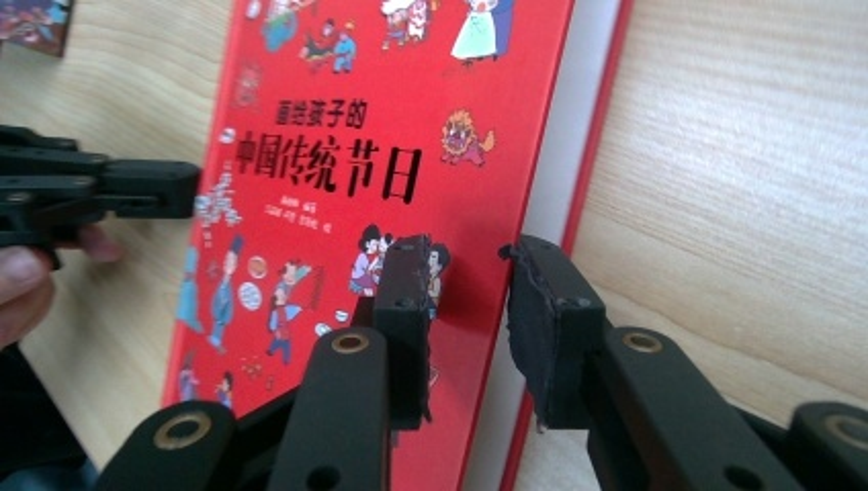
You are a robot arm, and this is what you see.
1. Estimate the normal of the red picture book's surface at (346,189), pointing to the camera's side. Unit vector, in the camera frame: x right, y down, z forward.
x=-0.52, y=-0.07, z=-0.85
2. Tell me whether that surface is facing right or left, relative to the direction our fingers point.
Left.
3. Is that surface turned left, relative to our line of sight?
Yes.
